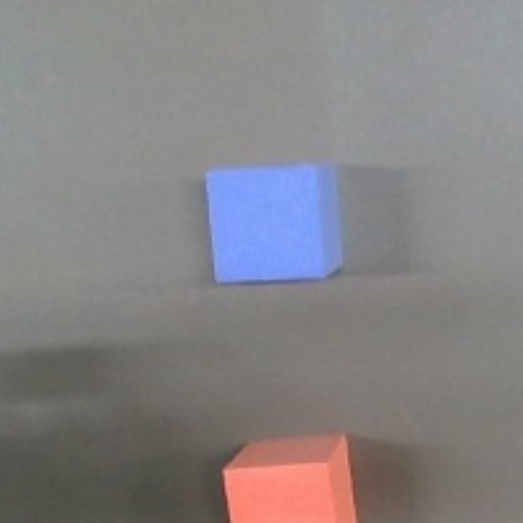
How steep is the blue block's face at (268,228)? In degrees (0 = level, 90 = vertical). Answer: 4°.
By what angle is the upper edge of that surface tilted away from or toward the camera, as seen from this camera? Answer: Toward by 9°.
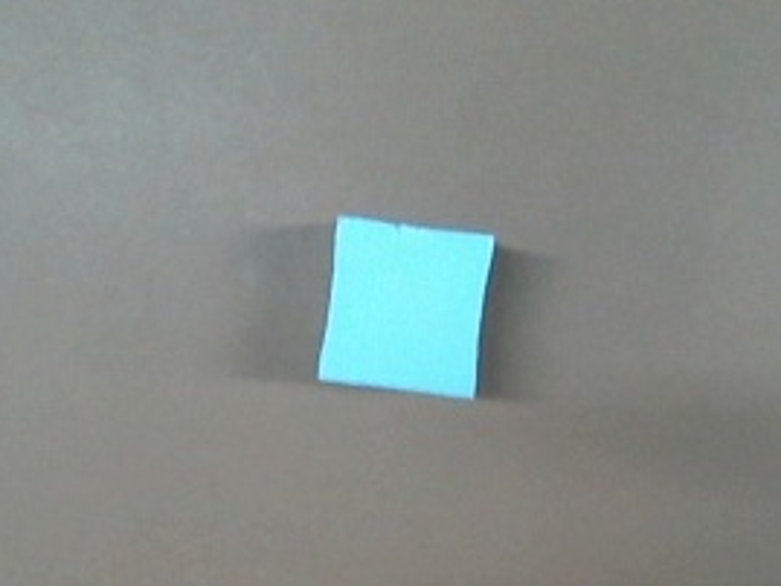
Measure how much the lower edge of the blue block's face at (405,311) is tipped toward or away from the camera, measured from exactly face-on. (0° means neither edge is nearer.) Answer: Away by 2°.
